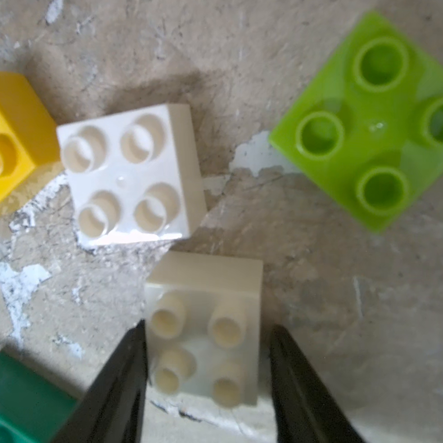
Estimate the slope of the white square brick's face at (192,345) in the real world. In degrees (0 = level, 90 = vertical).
7 degrees.
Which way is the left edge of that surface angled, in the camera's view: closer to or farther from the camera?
Farther.
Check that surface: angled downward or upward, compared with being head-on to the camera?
Down.
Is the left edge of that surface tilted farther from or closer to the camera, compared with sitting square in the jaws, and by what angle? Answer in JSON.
{"direction": "farther", "degrees": 9}
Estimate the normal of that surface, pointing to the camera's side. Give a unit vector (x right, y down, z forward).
[-0.11, 0.23, -0.97]
